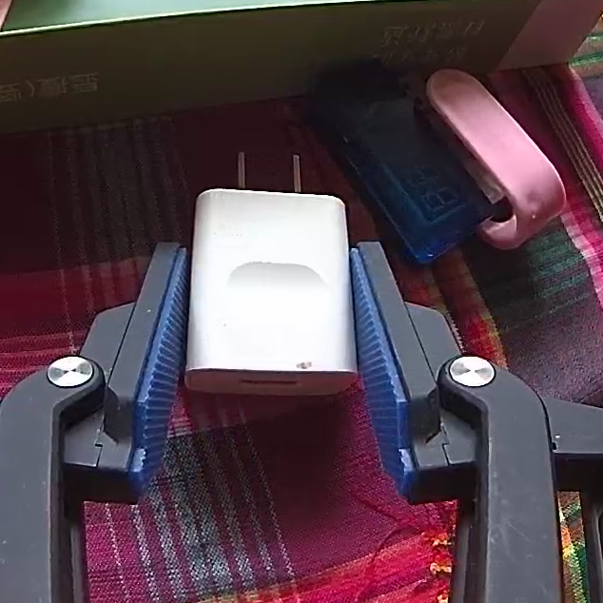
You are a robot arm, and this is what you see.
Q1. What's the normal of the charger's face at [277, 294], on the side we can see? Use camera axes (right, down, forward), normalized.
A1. (0.18, -0.37, -0.91)

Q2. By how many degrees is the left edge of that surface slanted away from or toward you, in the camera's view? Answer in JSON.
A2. {"direction": "toward", "degrees": 9}

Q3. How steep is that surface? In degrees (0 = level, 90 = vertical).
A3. 3 degrees

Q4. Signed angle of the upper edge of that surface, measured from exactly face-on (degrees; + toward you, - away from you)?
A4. -22

